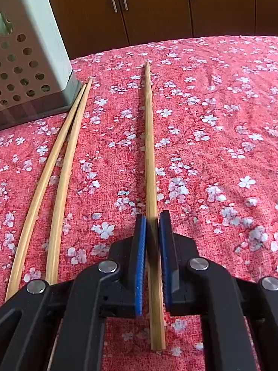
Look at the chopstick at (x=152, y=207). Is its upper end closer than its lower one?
No
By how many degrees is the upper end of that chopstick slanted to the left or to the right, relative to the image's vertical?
To the left by 2°
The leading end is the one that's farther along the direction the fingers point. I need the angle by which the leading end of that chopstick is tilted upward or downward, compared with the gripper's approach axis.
Upward by 34°
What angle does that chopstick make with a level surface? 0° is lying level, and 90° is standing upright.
1°
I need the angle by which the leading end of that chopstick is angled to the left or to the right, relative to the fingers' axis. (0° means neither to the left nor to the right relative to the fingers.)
To the left by 2°
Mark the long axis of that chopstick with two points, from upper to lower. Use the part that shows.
(x=147, y=61) and (x=157, y=350)
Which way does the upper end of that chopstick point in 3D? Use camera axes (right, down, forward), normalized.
(0.00, -0.82, 0.58)
